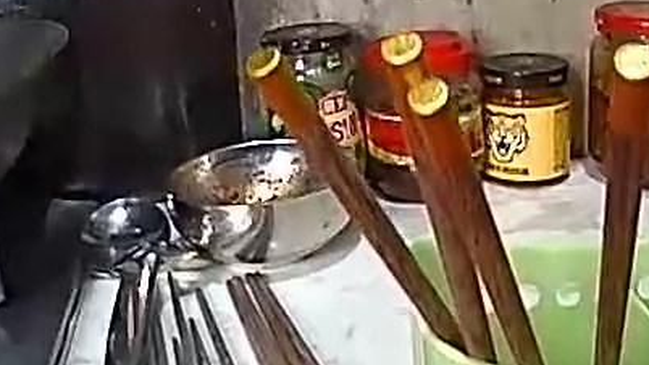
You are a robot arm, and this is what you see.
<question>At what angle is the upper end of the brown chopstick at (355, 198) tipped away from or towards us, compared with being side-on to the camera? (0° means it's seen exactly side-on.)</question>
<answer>towards us by 45°</answer>
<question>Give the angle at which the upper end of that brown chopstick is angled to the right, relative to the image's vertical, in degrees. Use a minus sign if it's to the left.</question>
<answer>-35</answer>
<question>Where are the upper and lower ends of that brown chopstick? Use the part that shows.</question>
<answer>(253, 52) and (457, 344)</answer>
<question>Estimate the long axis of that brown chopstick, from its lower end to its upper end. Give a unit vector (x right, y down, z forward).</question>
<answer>(-0.44, -0.60, -0.67)</answer>
